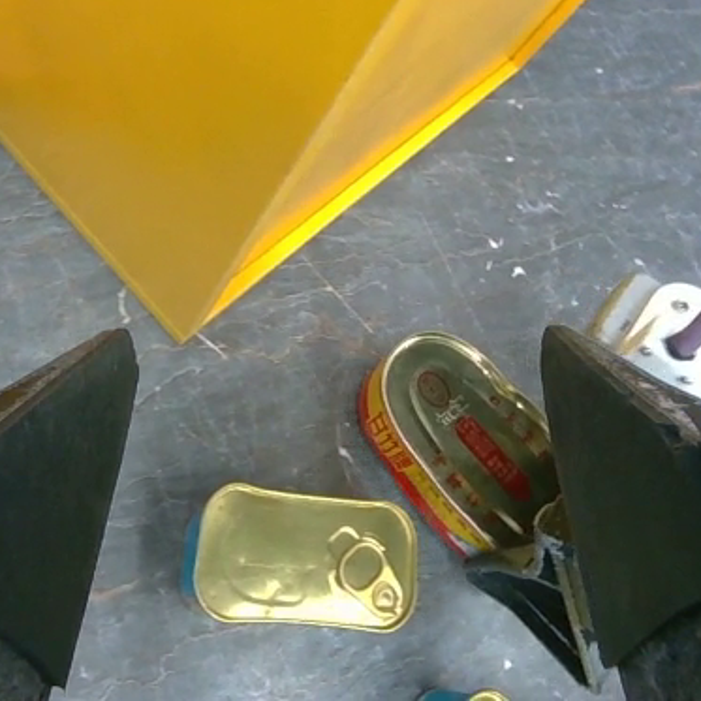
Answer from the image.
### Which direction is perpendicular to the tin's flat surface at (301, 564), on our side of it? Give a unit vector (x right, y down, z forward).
[0.39, -0.26, -0.88]

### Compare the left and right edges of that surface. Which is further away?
the right edge

